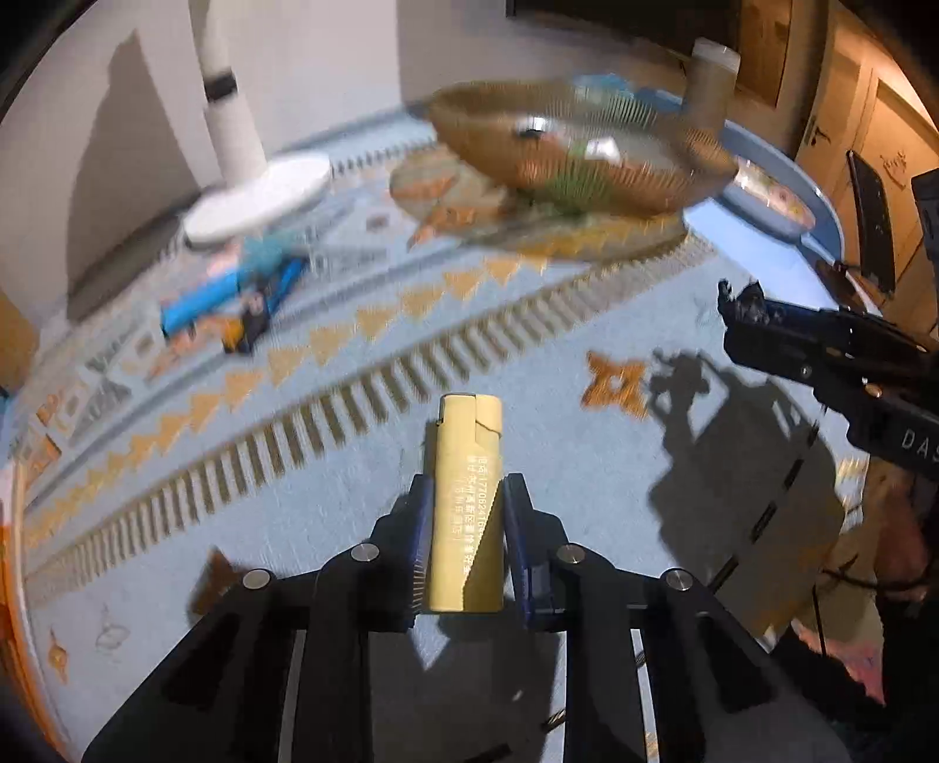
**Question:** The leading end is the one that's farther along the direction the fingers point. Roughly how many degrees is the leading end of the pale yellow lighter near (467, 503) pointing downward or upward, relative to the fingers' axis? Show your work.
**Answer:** Ends: upper (469, 394); lower (466, 612)
Axis, lower to upper (right, down, forward): x=0.01, y=-0.85, z=0.53
Fingers: x=-0.02, y=-0.24, z=0.97
Result: Up by 44°.

